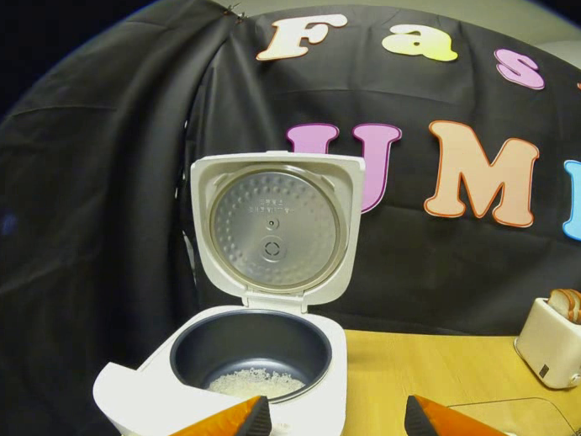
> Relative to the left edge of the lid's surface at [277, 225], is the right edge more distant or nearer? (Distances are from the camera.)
Nearer
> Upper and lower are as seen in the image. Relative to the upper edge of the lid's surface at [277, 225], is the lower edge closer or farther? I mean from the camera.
Farther
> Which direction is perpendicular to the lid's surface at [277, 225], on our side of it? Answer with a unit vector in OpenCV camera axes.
(-0.23, 0.27, -0.94)
